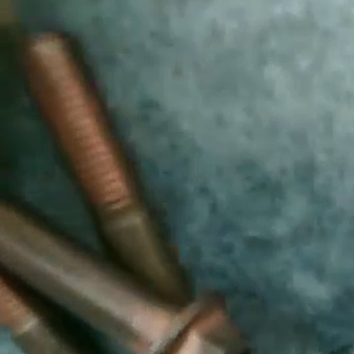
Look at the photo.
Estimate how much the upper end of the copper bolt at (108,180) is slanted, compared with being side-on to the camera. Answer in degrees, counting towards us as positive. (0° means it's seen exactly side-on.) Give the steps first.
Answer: Ends: upper (35,36); lower (173,308)
Axis, lower to upper (right, down, forward): [-0.38, -0.92, -0.13]
Result: 6
